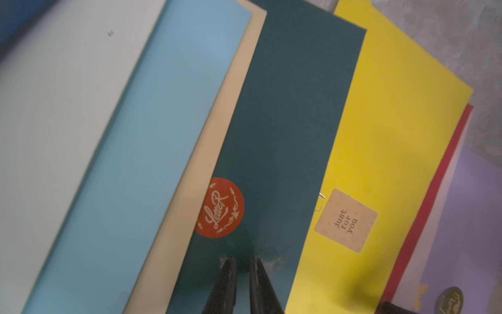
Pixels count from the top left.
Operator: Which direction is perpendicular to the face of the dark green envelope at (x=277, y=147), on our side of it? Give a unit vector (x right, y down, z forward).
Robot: x=0.24, y=0.02, z=-0.97
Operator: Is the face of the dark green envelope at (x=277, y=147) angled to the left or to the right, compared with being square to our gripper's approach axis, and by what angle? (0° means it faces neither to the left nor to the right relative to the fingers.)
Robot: 13° to the right
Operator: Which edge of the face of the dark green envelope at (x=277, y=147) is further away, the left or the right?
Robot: The right edge
